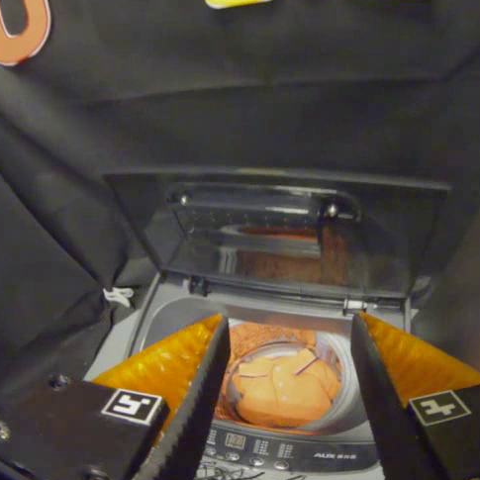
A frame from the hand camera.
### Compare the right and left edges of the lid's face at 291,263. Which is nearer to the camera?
right

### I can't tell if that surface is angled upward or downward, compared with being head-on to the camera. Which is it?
down

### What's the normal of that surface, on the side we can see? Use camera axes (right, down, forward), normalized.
[-0.28, 0.76, -0.59]

